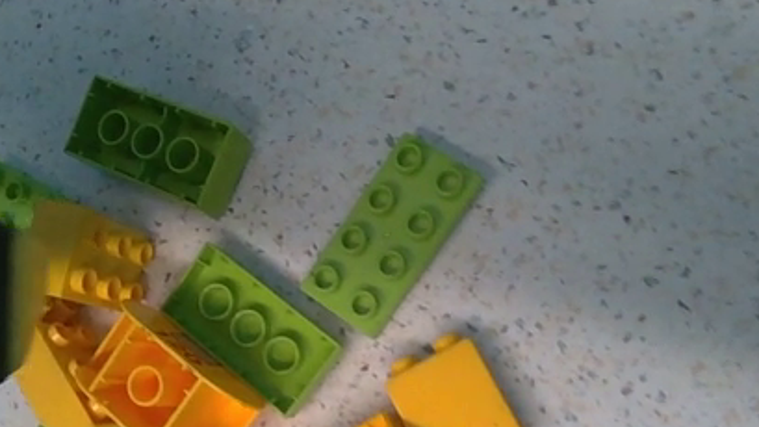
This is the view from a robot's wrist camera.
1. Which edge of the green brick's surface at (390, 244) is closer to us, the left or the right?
The right edge
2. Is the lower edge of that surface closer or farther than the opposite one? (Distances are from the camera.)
Closer
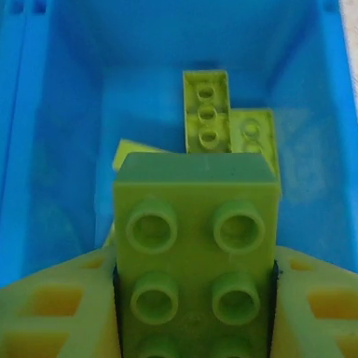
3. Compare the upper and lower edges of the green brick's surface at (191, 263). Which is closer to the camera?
The upper edge
